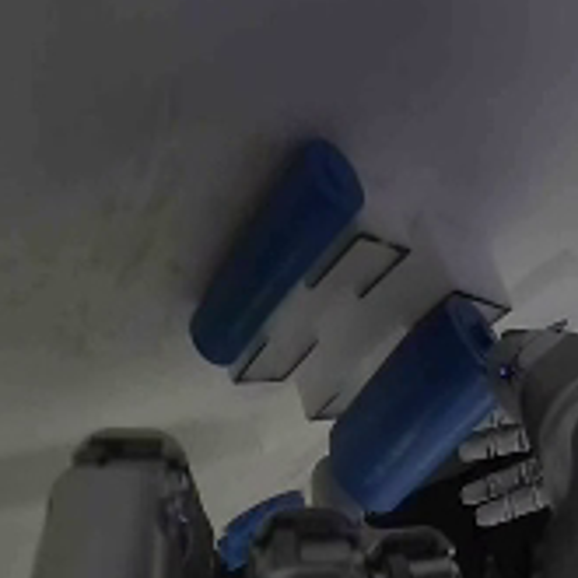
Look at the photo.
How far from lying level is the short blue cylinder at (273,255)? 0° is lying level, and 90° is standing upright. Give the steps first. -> Ends: upper (345,158); lower (207,357)
Axis, lower to upper (right, down, forward): [0.55, -0.58, -0.60]
Up: [0.31, 0.81, -0.50]
Result: 0°.
